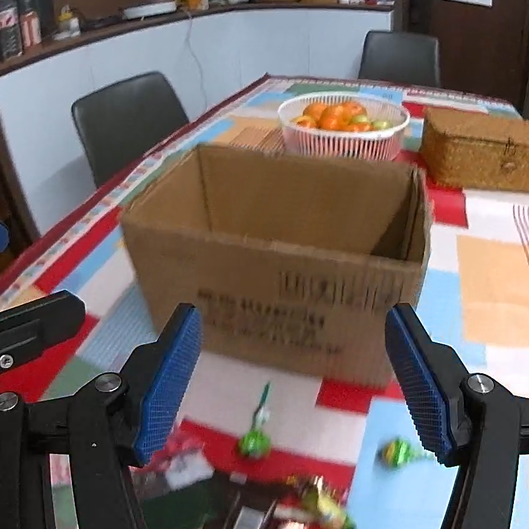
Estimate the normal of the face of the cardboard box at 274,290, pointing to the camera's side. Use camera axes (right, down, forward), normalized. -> [-0.33, 0.65, -0.69]
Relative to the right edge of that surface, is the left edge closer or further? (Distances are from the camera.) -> further
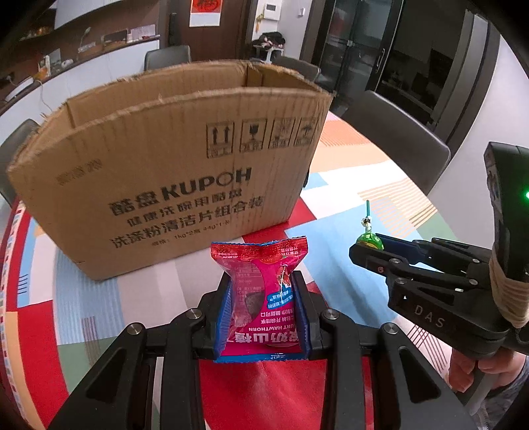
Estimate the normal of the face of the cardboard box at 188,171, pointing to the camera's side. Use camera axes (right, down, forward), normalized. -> [0.44, 0.74, -0.51]
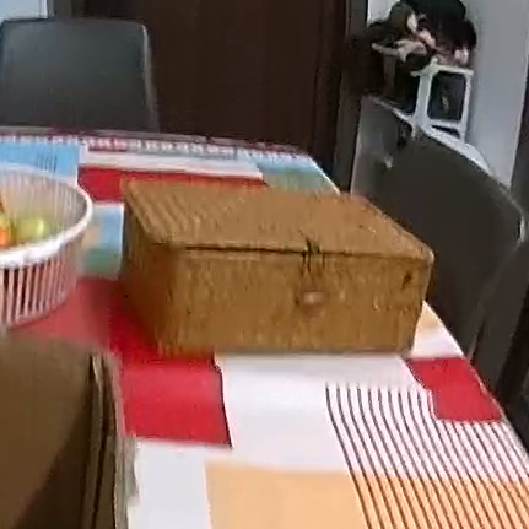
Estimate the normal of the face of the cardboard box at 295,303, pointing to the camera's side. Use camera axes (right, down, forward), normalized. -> [0.35, 0.37, -0.86]
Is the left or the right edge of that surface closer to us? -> left
